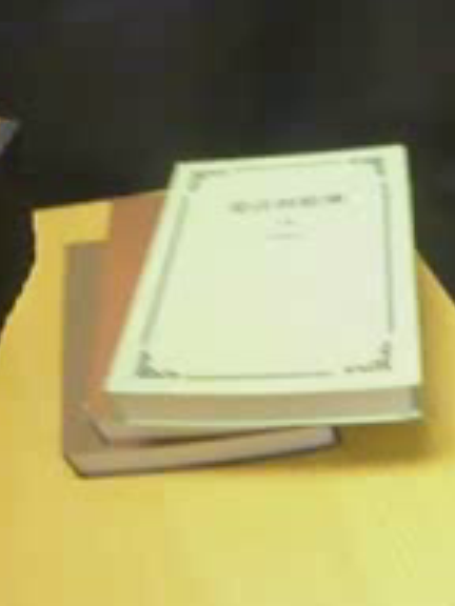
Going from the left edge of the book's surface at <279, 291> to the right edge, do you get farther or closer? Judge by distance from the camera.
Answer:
closer
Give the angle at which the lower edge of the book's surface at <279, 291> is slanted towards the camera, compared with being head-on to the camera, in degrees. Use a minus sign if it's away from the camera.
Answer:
43
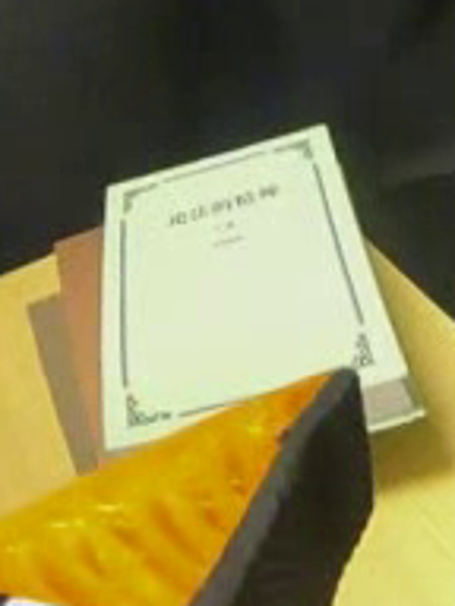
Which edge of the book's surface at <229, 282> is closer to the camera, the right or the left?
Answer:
the right edge
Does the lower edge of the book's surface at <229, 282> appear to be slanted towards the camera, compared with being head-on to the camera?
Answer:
yes
